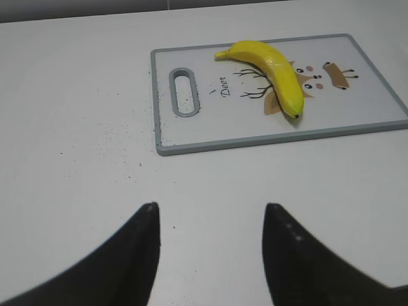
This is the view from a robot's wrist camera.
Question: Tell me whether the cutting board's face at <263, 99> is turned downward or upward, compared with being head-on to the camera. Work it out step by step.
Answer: Normal (right, down, forward): x=-0.05, y=-0.60, z=-0.80
Result: Upward

